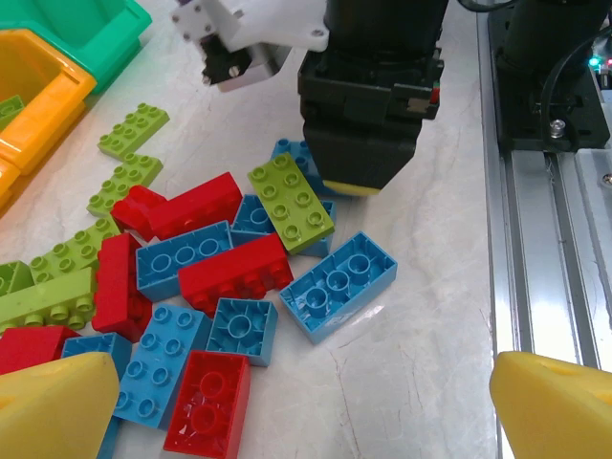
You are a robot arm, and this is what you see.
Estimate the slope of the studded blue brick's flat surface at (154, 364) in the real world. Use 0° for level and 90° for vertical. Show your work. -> Normal (right, down, forward): [-0.14, -0.57, -0.81]
Up: [-0.13, -0.57, -0.81]
Result: 1 degree.
